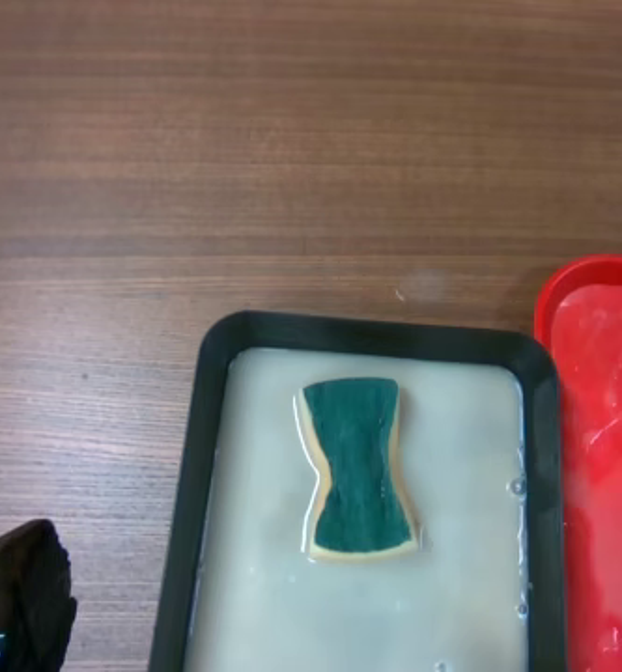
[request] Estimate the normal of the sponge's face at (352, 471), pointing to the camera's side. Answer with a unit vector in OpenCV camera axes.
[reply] x=-0.10, y=-0.30, z=-0.95
